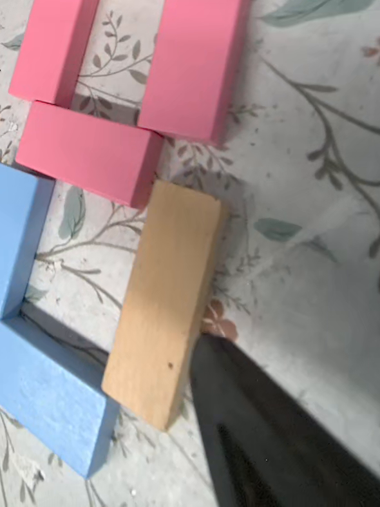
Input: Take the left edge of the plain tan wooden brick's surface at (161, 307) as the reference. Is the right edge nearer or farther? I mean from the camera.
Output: Nearer.
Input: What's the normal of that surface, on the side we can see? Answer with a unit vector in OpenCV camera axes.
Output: x=-0.28, y=0.05, z=-0.96
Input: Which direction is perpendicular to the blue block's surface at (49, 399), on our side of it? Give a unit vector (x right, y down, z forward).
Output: x=-0.25, y=0.06, z=-0.97
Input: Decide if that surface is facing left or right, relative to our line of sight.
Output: Left.
